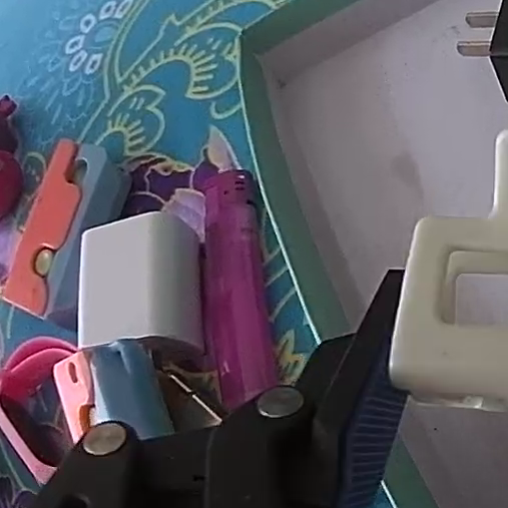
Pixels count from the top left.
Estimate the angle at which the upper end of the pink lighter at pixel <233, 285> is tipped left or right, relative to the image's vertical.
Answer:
5° left
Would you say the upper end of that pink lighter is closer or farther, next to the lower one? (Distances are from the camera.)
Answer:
Farther
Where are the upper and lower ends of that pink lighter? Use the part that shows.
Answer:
<227, 163> and <248, 407>
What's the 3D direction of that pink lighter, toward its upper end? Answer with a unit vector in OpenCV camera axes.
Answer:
[-0.07, -0.91, 0.41]
